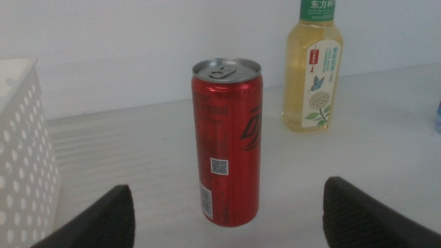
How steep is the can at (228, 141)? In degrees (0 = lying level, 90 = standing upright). 86 degrees
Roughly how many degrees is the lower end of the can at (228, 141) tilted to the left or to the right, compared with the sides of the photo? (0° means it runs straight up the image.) 1 degree to the right
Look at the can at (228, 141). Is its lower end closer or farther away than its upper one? farther away
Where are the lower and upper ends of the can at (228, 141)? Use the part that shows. (229, 227) and (227, 57)
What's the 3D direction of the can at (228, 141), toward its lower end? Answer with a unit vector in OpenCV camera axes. (0.03, 0.85, 0.52)
